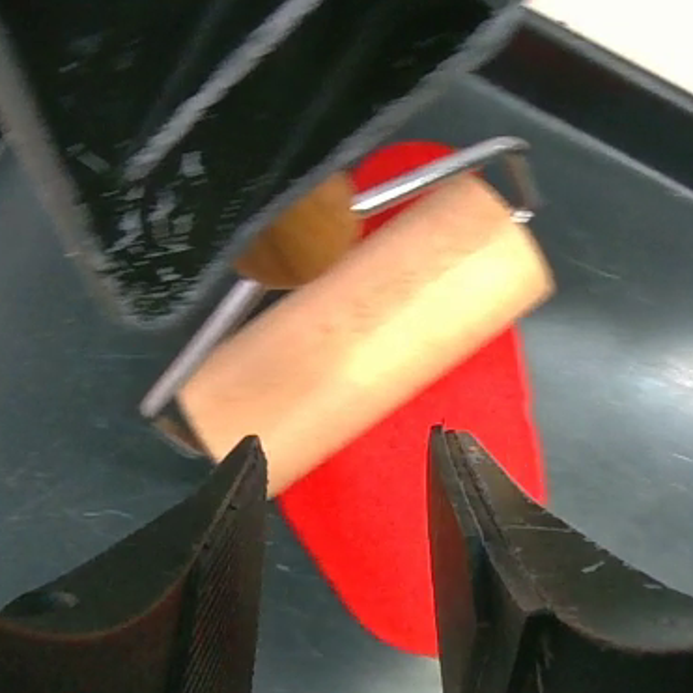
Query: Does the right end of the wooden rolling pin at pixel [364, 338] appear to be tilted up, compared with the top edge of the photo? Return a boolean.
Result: True
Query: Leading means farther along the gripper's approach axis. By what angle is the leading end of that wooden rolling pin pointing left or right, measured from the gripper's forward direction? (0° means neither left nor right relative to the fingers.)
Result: 54 deg right.
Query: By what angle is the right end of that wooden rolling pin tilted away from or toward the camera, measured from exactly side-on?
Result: 11 deg away.
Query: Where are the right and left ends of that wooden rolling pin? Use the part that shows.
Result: [520, 220] and [209, 455]
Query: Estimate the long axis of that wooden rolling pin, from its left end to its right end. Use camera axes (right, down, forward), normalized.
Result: [0.79, -0.60, 0.15]
